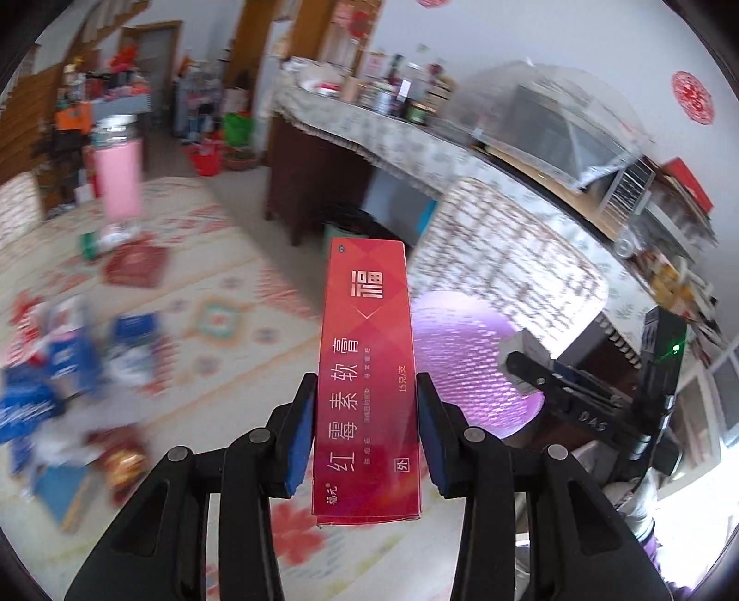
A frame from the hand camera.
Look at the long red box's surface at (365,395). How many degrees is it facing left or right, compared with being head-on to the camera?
Right by 9°.
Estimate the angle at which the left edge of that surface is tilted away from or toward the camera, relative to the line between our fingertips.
Toward by 9°.
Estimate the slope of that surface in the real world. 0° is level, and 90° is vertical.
15°.
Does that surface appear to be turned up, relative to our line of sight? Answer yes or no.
Yes.
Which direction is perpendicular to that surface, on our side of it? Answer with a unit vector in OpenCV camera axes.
x=0.17, y=-0.53, z=-0.83
